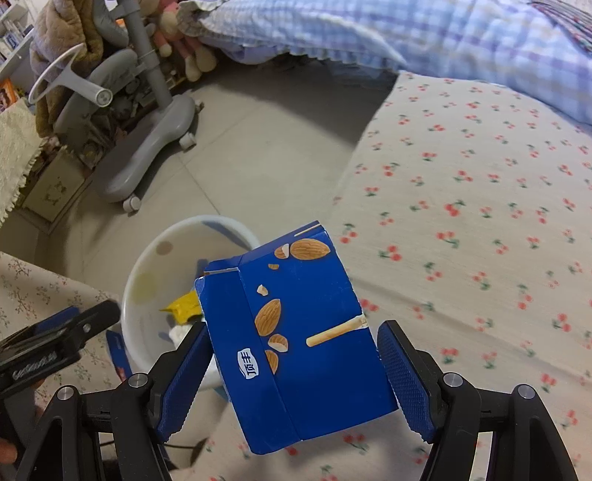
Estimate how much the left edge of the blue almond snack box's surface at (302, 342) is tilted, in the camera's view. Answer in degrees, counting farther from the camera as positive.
2
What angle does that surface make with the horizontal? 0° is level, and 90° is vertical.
20 deg
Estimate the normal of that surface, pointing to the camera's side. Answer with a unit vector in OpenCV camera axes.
(-0.06, -0.36, -0.93)
